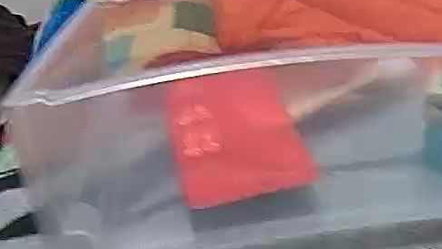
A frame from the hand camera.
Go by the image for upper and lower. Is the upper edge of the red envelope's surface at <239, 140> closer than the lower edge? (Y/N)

Y

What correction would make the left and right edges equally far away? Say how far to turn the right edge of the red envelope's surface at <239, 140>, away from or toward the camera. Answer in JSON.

{"turn": "toward", "degrees": 7}

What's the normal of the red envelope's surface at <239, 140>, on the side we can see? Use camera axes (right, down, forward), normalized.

[0.09, 0.45, -0.89]

